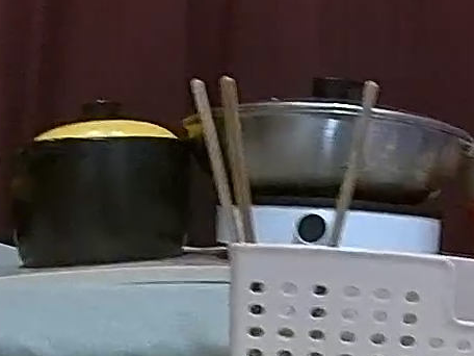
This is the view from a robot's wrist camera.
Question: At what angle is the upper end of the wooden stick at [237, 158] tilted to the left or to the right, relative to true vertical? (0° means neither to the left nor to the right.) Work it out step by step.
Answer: Ends: upper [226, 75]; lower [248, 242]
Axis, lower to upper (right, down, forward): (-0.13, -0.98, -0.16)
Up: (0.03, -1.00, 0.09)
Result: 9 degrees left

